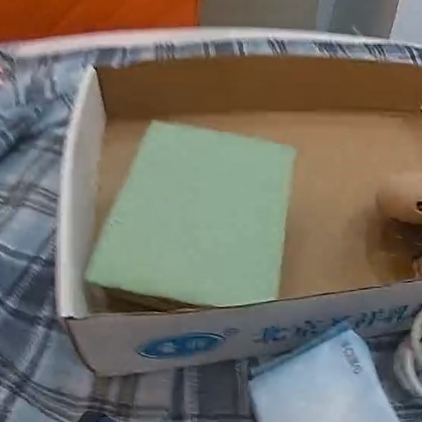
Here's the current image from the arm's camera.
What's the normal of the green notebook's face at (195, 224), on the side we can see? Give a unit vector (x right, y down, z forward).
[0.10, -0.66, -0.74]
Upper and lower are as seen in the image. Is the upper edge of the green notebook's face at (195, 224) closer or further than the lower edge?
further
